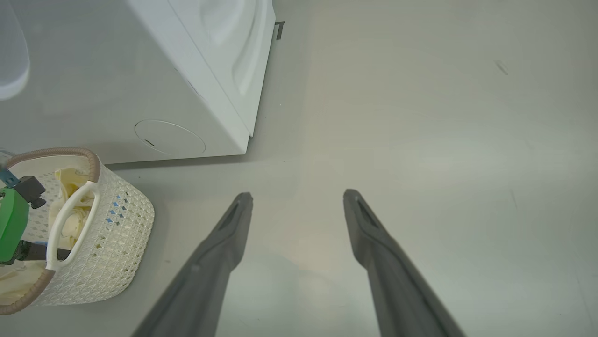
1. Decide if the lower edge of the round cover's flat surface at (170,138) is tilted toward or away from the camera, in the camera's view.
away
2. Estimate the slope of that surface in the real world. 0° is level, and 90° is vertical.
89°
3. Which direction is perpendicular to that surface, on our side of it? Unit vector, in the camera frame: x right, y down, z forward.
[-0.05, 0.89, -0.44]
